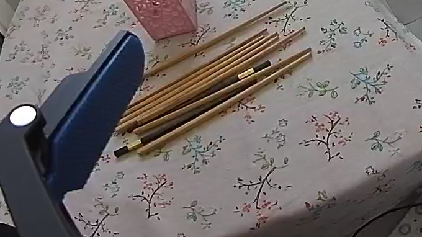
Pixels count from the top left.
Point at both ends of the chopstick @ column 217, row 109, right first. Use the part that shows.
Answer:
column 310, row 49 and column 121, row 162
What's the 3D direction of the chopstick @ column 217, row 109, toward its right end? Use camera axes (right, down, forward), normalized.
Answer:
[0.84, -0.53, -0.08]
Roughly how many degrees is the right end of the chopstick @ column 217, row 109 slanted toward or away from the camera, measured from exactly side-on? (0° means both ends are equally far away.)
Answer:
Toward by 3 deg.
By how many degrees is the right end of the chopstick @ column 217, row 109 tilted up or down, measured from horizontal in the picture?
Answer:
Up by 31 deg.
